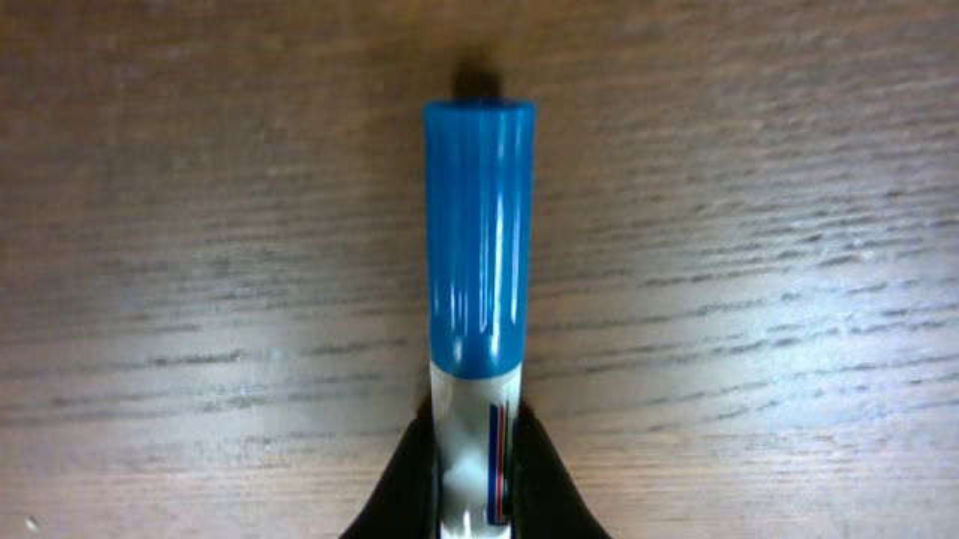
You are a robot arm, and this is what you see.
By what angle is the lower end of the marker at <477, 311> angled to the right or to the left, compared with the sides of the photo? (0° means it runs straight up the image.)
1° left
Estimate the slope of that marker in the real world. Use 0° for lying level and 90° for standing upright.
5°
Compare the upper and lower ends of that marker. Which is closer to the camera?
Upper
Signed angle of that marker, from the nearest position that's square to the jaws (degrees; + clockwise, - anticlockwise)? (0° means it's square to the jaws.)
0
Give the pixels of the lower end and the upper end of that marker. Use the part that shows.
<475, 538> and <480, 99>
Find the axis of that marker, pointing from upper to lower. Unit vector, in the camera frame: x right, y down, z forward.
[-0.01, 0.93, 0.37]
